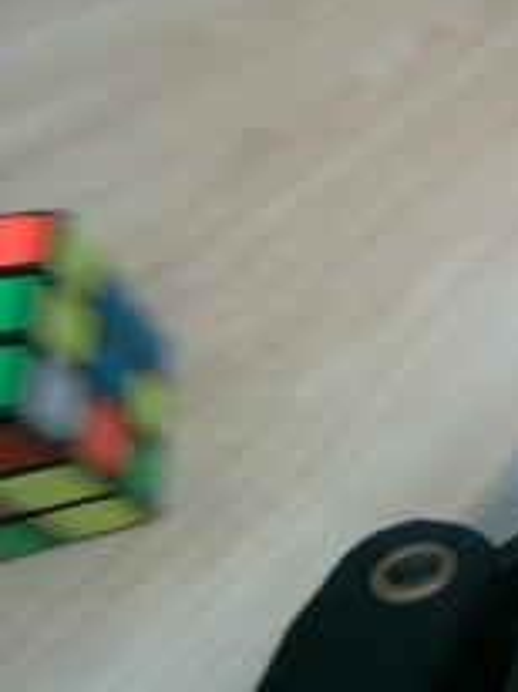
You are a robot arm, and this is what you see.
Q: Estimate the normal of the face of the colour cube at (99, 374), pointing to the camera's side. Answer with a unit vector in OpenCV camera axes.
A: (0.94, -0.20, -0.26)
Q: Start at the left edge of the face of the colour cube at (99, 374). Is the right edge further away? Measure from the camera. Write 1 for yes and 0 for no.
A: 1
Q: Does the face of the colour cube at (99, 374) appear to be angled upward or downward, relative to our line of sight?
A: Up.
